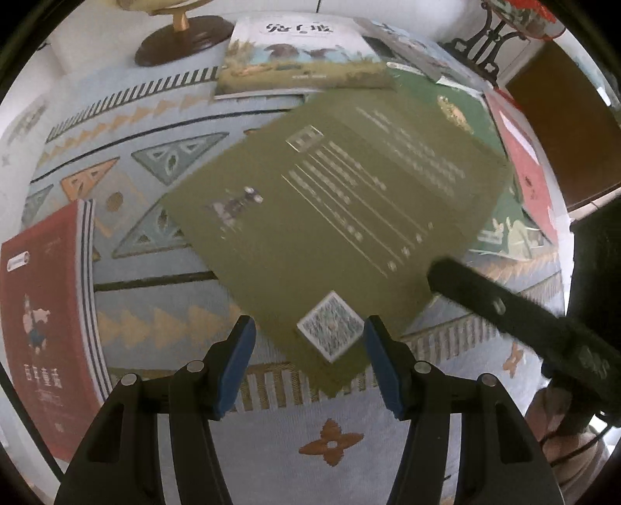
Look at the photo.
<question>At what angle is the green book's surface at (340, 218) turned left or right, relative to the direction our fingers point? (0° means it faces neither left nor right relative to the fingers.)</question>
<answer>0°</answer>
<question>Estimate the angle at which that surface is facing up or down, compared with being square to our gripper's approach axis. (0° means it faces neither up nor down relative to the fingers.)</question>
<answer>Up by 26°</answer>
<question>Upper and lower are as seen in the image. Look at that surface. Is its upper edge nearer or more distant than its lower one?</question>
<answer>More distant</answer>
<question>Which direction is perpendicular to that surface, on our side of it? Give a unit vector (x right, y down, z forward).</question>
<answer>x=0.03, y=-0.21, z=-0.98</answer>
